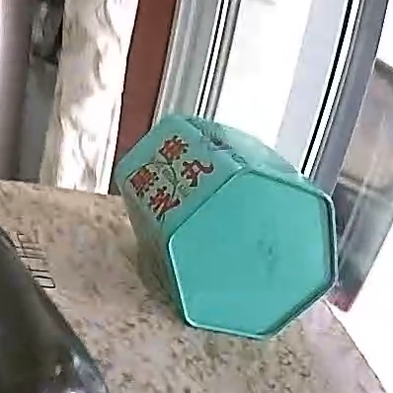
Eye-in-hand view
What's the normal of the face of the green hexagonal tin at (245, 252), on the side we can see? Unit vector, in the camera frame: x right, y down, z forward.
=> [0.39, 0.39, -0.83]
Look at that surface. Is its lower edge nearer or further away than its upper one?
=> further away
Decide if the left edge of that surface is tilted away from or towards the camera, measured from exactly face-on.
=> towards
